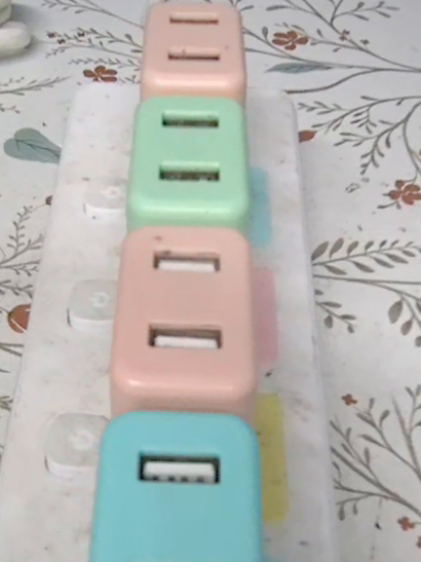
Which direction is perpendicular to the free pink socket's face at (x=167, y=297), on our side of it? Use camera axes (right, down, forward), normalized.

x=0.04, y=-0.71, z=-0.70

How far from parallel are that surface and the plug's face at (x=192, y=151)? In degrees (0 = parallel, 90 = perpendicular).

0°.

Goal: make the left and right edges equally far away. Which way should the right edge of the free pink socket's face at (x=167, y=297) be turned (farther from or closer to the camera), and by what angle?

0°.

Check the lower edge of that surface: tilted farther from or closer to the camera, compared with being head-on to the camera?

Closer.

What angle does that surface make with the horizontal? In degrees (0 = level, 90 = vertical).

1°.

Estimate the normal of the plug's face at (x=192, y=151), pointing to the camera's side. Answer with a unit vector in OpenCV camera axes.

x=0.04, y=-0.72, z=-0.70

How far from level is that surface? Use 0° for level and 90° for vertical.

1°.

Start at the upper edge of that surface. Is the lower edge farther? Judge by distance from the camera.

Nope.

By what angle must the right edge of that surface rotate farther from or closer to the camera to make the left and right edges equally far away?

Turn it 2° closer to the camera.

